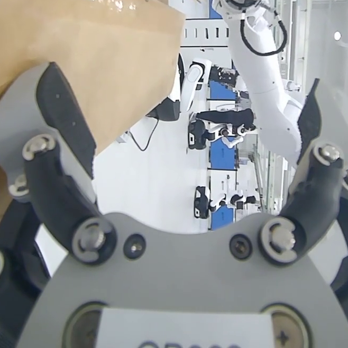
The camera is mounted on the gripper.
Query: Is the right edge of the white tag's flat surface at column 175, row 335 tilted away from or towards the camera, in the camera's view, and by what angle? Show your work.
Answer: Normal (right, down, forward): [-0.08, -0.54, -0.84]
Result: 4 deg towards.
